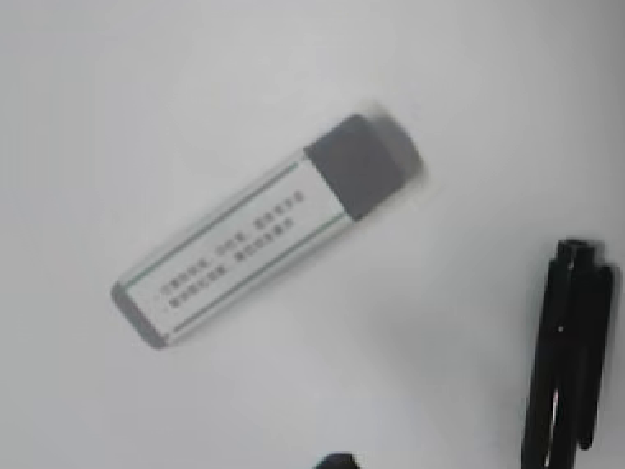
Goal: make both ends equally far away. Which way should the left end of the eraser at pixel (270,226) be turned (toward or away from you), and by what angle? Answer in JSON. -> {"turn": "toward", "degrees": 19}
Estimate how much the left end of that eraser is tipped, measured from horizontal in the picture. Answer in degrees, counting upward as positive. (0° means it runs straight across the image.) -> -34
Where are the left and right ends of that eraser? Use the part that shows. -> (128,320) and (402,138)
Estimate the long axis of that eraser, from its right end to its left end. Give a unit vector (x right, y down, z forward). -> [-0.79, 0.54, 0.29]
